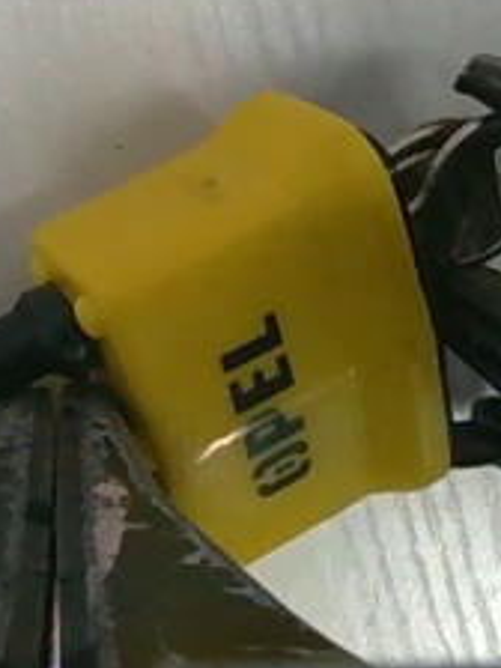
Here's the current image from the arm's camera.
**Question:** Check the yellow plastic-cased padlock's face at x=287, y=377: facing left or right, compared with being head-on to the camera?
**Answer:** right

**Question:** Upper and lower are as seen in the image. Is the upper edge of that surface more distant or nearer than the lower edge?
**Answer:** nearer

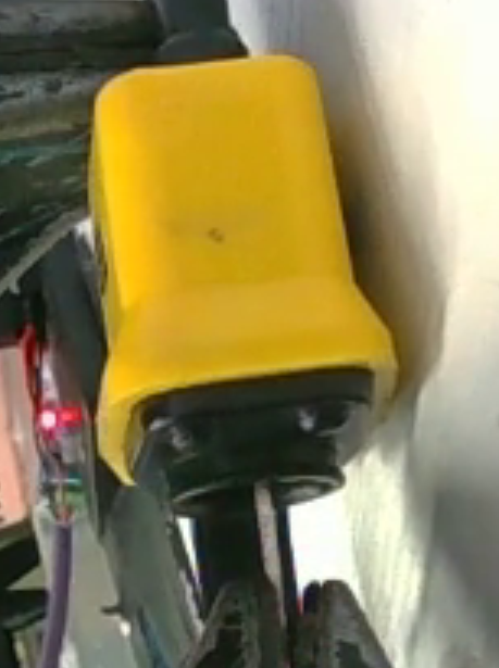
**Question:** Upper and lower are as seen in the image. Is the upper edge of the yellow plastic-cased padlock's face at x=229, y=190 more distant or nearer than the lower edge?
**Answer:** more distant

